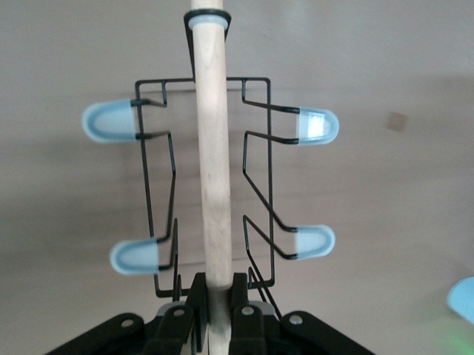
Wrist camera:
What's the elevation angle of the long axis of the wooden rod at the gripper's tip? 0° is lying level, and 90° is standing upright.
6 deg.
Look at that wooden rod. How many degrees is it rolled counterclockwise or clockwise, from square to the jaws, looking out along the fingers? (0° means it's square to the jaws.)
0 deg.
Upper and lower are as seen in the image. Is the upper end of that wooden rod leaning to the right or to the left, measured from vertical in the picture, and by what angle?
Left by 2 deg.
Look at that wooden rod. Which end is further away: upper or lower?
Lower.
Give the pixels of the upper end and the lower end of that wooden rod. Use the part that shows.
(211, 22) and (220, 354)
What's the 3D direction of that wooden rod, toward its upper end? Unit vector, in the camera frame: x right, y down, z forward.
(-0.01, -0.98, -0.20)
